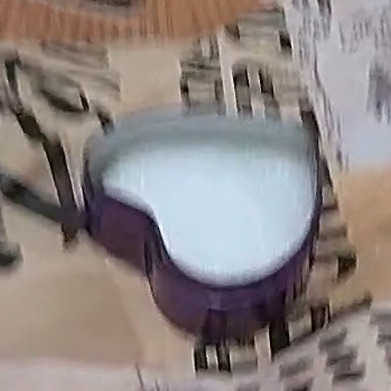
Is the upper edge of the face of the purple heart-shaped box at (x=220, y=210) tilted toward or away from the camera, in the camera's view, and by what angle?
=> away from the camera by 45°
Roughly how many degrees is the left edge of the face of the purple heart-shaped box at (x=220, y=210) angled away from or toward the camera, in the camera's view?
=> toward the camera by 4°
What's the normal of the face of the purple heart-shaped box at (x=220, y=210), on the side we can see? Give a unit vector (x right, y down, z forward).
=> (0.02, -0.72, -0.69)
